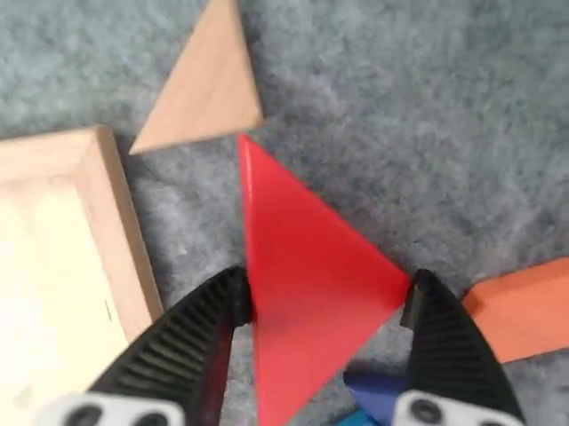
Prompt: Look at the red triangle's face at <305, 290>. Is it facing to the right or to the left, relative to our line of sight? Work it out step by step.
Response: Normal (right, down, forward): (0.18, 0.41, -0.89)
Result: To the right

